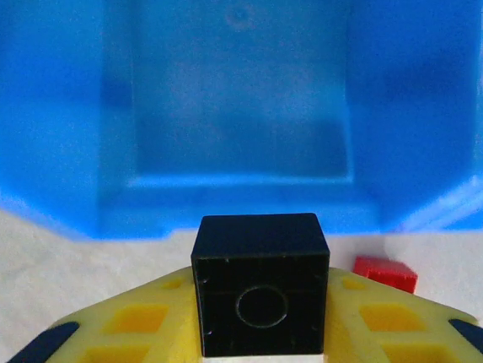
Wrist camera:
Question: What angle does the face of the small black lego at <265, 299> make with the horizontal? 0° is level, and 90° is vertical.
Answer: 8°.

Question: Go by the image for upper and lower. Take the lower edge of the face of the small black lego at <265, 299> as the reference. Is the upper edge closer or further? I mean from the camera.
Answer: Closer.

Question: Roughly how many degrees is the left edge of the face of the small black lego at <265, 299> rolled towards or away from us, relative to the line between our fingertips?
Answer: Towards us by 1°.

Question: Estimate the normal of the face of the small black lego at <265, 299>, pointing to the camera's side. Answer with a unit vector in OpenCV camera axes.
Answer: (-0.04, 0.32, -0.95)

